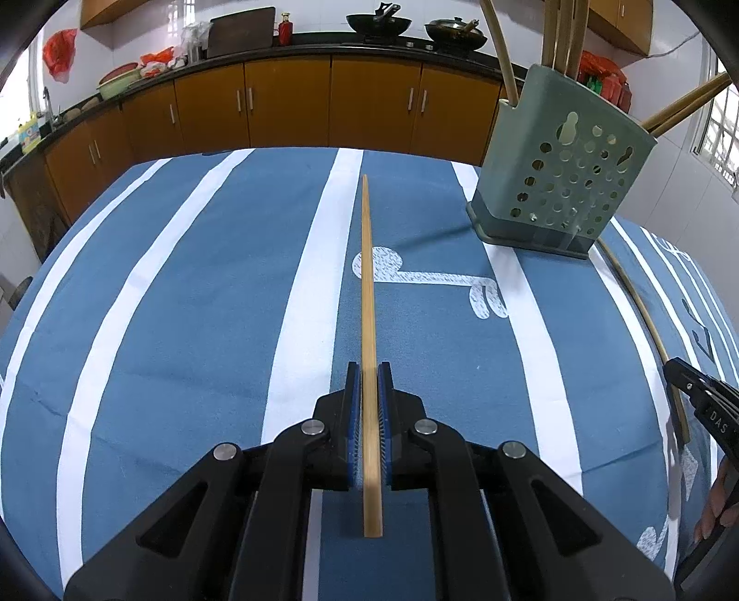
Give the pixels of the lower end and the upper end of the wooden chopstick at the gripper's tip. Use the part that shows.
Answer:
(x=373, y=537) and (x=365, y=174)
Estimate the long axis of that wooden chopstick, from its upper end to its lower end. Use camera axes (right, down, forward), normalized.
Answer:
(0.02, 0.73, -0.69)
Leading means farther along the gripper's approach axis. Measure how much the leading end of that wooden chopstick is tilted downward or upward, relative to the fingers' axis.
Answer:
upward by 31°
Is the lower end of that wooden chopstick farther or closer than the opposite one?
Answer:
closer
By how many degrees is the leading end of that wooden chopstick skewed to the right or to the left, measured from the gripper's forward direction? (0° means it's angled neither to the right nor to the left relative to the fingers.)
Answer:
to the left by 1°
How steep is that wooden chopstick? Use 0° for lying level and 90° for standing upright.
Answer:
4°
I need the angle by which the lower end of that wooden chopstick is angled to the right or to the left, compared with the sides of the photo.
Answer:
to the right by 1°
